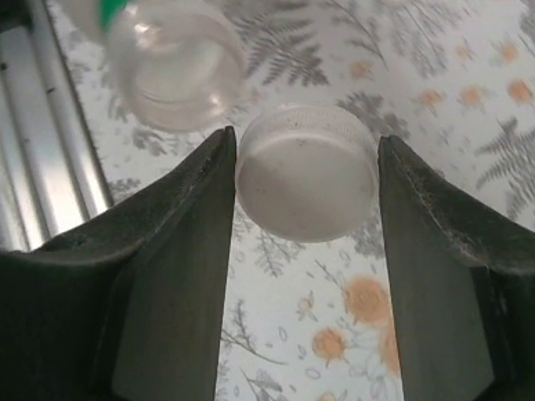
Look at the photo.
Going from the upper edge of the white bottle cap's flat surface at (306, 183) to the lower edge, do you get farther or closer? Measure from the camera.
Farther.
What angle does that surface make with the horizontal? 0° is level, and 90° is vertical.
58°.
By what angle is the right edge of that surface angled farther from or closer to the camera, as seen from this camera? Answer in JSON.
{"direction": "closer", "degrees": 2}
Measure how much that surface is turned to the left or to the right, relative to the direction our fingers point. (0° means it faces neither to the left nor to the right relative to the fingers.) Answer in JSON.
{"direction": "none", "degrees": 0}
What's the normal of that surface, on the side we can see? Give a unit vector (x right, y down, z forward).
x=-0.08, y=0.69, z=-0.72
